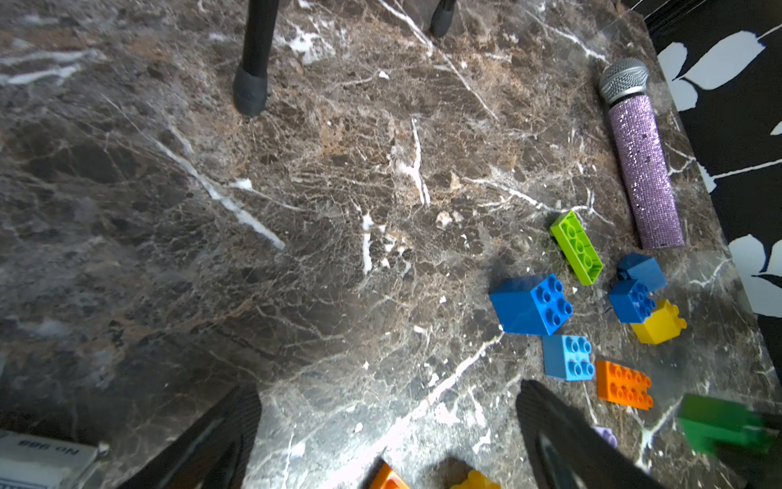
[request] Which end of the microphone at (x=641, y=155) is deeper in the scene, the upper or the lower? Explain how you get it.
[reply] Ends: upper (x=619, y=60); lower (x=661, y=248)
Axis, lower to upper (right, down, forward): [-0.08, -0.99, 0.13]
Result: the upper end
